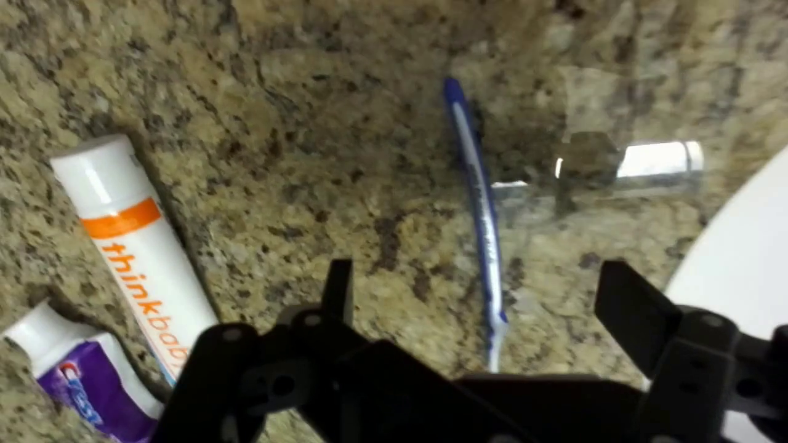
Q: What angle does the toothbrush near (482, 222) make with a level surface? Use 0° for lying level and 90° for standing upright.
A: 1°
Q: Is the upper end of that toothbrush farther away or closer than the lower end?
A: closer
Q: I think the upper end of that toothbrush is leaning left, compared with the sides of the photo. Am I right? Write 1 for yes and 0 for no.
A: 1
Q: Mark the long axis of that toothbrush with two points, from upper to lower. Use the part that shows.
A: (457, 75) and (508, 371)
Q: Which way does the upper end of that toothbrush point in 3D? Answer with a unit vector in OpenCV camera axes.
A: (-0.22, -0.92, -0.32)
